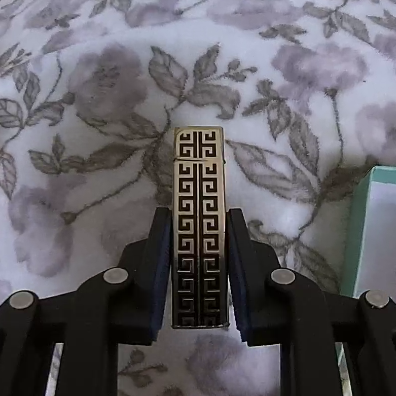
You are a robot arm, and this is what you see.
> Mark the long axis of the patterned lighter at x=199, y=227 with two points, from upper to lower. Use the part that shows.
x=199, y=126 and x=199, y=327
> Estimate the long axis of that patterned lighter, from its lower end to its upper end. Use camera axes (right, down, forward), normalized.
[0.00, -0.93, 0.37]
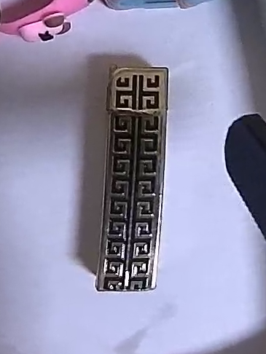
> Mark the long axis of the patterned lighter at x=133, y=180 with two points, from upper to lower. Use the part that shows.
x=138, y=67 and x=122, y=292
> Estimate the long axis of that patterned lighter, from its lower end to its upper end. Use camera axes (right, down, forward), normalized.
[0.05, -0.99, -0.11]
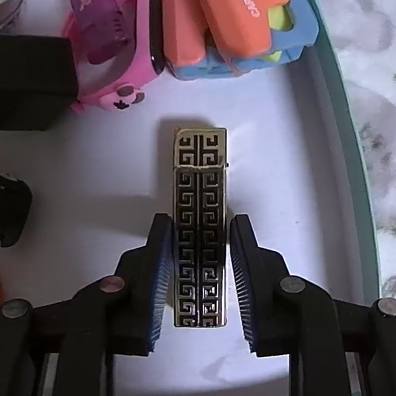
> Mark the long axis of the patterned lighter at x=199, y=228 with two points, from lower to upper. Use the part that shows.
x=197, y=328 and x=201, y=127
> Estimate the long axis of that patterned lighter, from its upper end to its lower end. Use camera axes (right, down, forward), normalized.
[-0.02, 1.00, 0.06]
